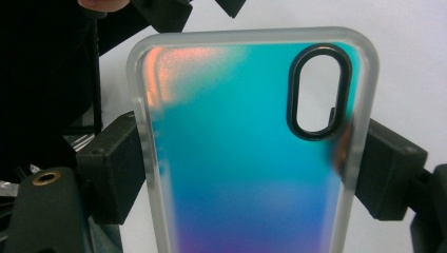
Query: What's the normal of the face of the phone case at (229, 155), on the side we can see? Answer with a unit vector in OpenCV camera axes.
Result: (-0.09, 0.40, -0.91)
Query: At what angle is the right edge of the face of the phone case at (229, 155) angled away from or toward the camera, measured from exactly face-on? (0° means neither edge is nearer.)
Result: Toward the camera by 5 deg.
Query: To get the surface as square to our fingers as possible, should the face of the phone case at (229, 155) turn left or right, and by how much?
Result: Turn it right by 6 deg.
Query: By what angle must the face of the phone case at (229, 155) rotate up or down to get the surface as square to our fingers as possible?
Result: Turn it up by 6 deg.
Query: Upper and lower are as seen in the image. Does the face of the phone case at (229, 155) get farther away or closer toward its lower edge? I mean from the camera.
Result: Farther away.
